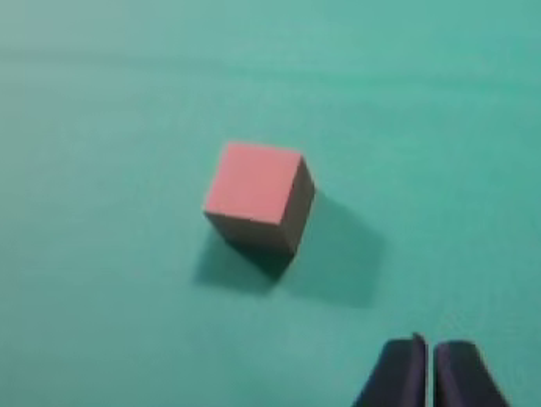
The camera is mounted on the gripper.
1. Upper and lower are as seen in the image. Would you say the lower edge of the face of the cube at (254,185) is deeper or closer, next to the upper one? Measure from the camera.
Closer.
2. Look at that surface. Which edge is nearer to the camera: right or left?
Right.
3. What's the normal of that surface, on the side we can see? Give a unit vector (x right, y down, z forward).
[-0.23, -0.49, -0.84]
